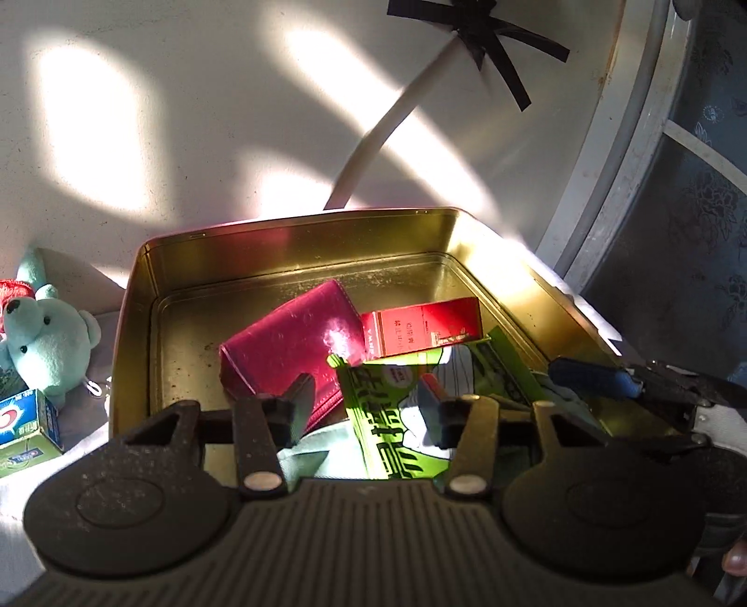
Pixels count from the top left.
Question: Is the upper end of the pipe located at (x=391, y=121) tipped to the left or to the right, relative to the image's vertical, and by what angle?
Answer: right by 39 deg

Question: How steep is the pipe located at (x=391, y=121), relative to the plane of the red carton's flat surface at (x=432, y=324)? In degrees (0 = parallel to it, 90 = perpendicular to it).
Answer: 55 deg

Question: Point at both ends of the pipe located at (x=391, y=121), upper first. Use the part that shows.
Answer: (x=462, y=39) and (x=324, y=209)

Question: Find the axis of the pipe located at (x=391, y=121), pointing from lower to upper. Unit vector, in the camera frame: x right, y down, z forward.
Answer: x=0.60, y=-0.72, z=-0.35

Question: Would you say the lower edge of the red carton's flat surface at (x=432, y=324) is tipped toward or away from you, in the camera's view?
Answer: toward

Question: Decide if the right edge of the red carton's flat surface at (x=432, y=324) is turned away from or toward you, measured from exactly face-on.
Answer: away

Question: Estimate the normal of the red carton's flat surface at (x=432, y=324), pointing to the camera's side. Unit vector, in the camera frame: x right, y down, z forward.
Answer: x=0.29, y=-0.51, z=-0.81

